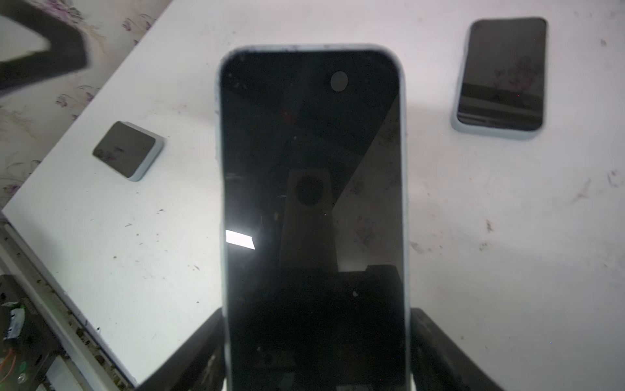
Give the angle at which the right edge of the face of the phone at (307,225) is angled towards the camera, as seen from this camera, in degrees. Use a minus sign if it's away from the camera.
1
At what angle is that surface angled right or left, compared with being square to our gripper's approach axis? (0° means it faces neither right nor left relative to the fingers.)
0 degrees.
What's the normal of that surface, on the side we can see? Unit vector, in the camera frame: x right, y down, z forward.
[0.00, 0.01, -1.00]
